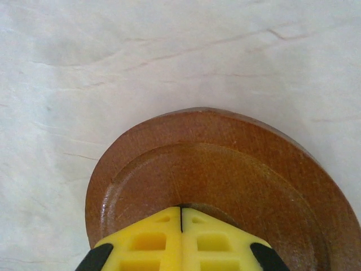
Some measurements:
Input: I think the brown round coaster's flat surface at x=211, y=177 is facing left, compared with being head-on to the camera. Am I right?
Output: Yes.
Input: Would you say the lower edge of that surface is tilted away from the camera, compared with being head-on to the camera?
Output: Yes.
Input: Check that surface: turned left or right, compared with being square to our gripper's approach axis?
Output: Left.
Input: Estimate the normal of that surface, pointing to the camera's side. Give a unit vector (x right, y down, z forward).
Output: x=-0.29, y=0.29, z=-0.91
